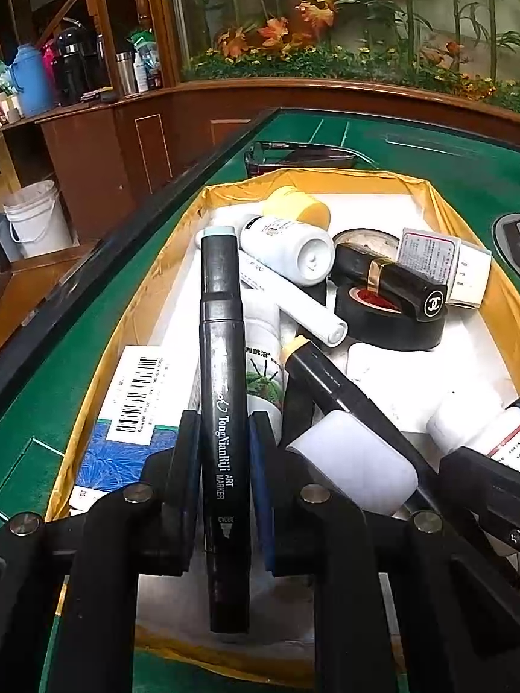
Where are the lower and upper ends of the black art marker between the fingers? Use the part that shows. x=231, y=633 and x=217, y=227
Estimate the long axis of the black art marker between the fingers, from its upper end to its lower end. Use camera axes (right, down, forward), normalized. (0.07, 0.95, -0.30)
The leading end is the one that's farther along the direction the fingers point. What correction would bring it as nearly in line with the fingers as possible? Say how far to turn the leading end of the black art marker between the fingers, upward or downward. turn it downward by 54°
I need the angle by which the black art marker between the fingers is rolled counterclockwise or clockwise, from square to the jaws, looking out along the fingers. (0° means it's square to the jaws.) counterclockwise by 2°
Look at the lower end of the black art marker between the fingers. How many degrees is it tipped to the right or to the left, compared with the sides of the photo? to the right by 2°
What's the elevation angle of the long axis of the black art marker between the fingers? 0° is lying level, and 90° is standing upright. 25°
